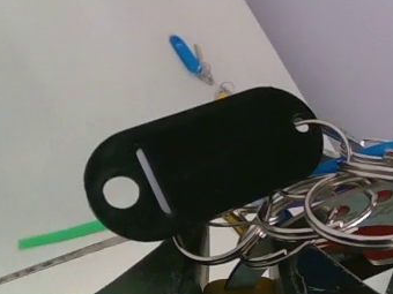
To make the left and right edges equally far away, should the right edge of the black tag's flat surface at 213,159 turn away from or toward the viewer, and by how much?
turn it toward the viewer by 13°
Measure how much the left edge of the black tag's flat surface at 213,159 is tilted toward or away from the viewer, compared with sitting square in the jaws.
toward by 17°
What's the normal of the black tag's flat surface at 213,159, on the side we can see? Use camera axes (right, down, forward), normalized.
x=0.20, y=-0.14, z=-0.97
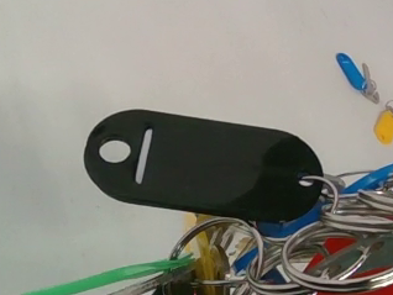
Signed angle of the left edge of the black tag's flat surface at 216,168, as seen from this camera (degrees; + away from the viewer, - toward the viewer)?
-11
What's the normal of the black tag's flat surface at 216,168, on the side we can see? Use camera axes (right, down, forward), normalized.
x=0.14, y=-0.39, z=-0.91
